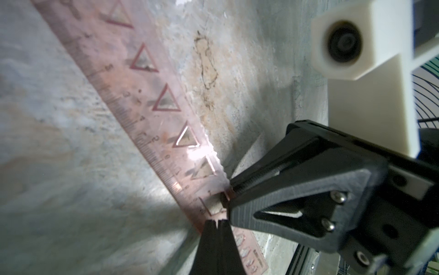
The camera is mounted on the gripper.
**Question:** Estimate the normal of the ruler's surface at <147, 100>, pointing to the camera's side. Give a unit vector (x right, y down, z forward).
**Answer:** (0.71, 0.06, -0.70)

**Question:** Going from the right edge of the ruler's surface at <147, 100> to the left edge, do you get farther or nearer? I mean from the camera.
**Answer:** nearer

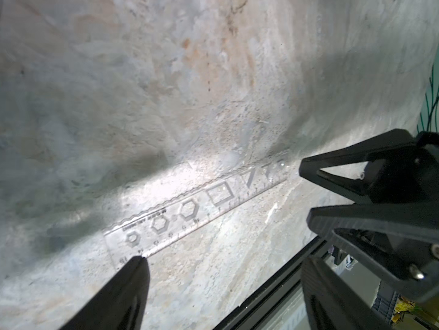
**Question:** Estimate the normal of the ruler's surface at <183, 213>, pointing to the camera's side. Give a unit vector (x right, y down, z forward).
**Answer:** (0.56, 0.31, -0.77)

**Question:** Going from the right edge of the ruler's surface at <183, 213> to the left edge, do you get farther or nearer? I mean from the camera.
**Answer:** nearer

